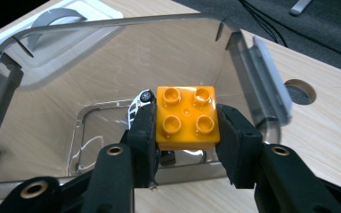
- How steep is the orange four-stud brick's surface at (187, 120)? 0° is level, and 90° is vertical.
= 3°
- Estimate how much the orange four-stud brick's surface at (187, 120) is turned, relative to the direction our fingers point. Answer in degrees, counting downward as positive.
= -45
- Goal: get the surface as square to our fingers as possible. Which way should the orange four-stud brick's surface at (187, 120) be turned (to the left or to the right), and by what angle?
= turn it right by 4°
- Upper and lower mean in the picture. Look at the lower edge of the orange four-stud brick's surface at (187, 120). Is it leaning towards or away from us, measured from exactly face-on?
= towards
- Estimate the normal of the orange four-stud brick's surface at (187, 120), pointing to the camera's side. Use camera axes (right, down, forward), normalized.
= (-0.03, -0.46, -0.89)
